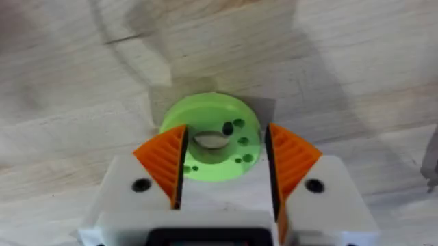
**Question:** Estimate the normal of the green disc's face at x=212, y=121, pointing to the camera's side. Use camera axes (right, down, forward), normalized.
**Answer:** (-0.01, 0.58, -0.82)

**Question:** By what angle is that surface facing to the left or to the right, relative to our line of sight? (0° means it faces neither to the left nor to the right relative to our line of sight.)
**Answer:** left by 2°

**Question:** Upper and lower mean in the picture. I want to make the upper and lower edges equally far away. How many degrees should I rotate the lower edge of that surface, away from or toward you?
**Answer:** turn it toward me by 35°

